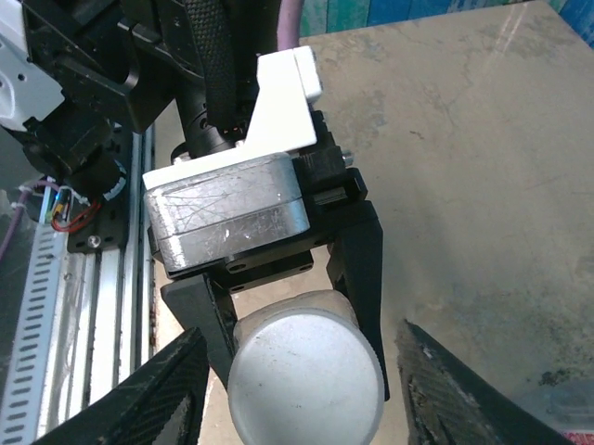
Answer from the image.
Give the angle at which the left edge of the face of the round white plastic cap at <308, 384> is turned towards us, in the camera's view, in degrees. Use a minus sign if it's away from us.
0

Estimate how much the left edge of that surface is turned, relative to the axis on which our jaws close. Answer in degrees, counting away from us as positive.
1

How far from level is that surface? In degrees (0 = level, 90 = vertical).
11 degrees

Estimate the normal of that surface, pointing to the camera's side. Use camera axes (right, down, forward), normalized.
[-0.04, -0.30, -0.95]

